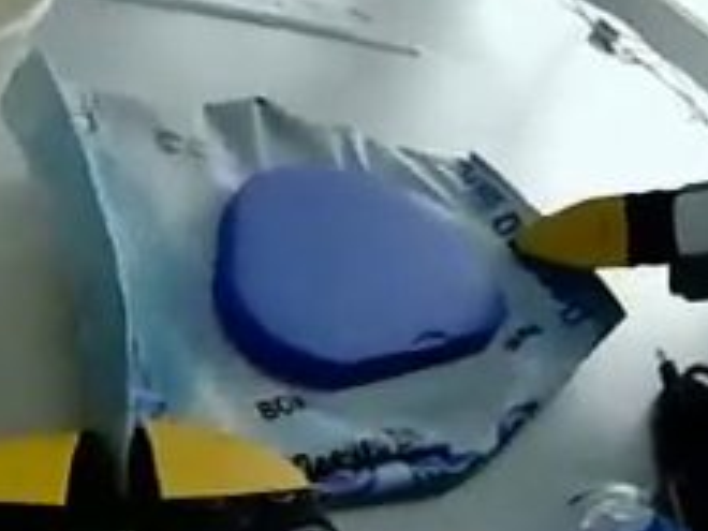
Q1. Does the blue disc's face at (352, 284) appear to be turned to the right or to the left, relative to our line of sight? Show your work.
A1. Normal (right, down, forward): (0.52, -0.66, -0.55)
Result: To the right.

